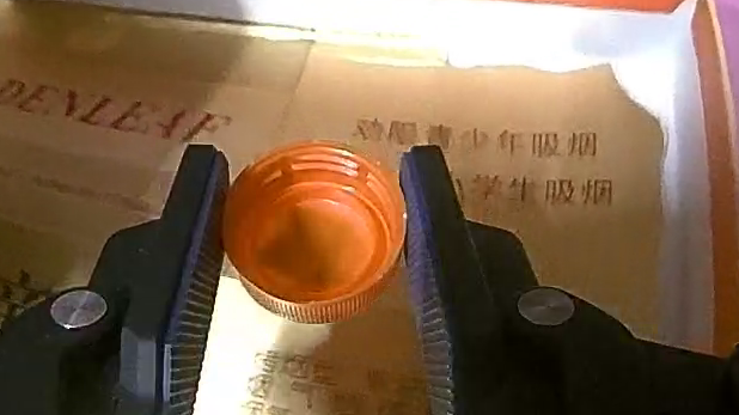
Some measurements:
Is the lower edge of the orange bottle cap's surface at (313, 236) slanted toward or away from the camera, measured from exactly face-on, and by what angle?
toward by 20 degrees

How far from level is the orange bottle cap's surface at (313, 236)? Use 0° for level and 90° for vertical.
8 degrees

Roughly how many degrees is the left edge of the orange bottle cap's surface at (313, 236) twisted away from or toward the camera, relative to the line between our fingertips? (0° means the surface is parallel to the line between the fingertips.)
away by 2 degrees

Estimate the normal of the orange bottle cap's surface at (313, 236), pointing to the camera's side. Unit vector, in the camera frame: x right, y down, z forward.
[0.03, -0.38, -0.93]

